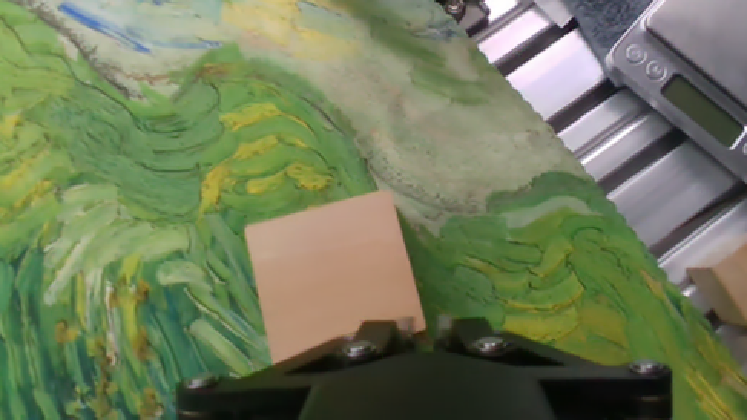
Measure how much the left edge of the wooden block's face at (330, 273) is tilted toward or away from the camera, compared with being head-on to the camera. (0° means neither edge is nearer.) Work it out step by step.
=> Normal (right, down, forward): [-0.06, -0.11, -0.99]
Result: 7 degrees away from the camera
